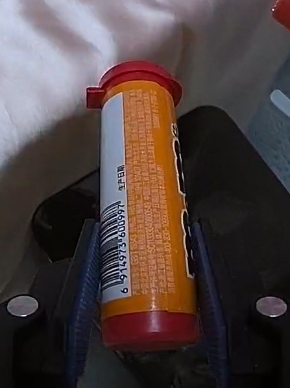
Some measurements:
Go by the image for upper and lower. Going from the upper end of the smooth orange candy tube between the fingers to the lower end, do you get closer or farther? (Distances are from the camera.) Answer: Closer
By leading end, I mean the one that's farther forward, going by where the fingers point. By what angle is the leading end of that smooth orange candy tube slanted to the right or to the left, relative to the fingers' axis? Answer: Left by 3°
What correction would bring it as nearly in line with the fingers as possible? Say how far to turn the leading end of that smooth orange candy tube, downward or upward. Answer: Turn it down by 33°
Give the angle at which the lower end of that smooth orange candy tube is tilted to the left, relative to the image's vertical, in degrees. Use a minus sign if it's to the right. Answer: -3
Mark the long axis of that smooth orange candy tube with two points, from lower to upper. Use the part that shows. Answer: (150, 351) and (136, 60)
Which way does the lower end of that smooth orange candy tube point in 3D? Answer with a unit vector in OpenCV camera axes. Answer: x=0.05, y=0.85, z=-0.53
